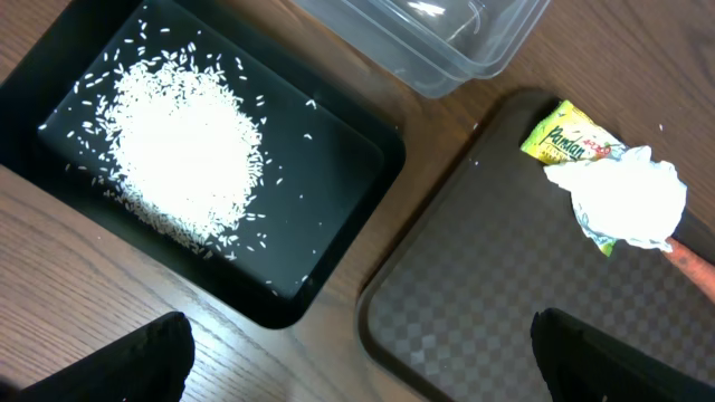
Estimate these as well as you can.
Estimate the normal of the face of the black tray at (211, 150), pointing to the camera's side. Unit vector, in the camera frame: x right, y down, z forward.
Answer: (0.14, -0.03, -0.99)
